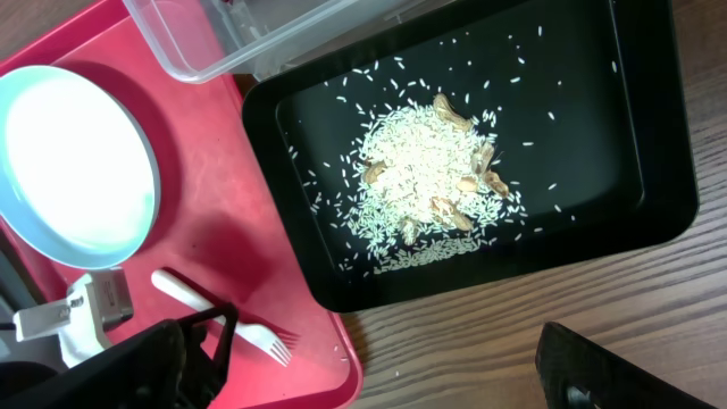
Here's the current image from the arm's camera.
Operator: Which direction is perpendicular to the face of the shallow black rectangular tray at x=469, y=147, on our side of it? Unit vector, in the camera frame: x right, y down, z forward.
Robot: [-0.17, 0.27, -0.95]
